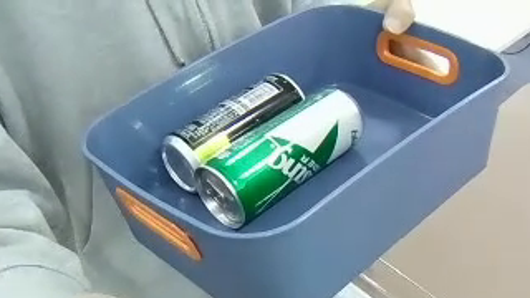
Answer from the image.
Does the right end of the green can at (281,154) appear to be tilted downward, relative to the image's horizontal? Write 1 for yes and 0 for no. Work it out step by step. Ends: right (356,103); left (207,207)
Result: 0
